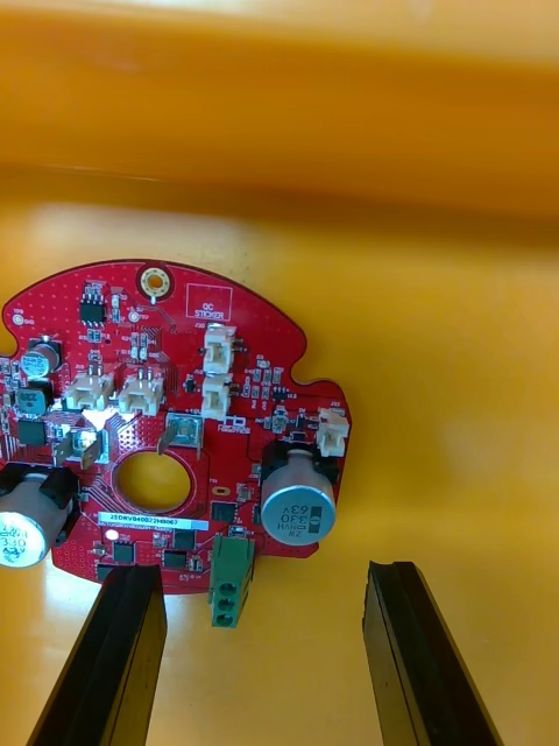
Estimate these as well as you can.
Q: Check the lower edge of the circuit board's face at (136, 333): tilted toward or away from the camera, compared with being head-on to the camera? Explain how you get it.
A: Normal (right, down, forward): x=0.02, y=0.36, z=-0.93
Result: Away
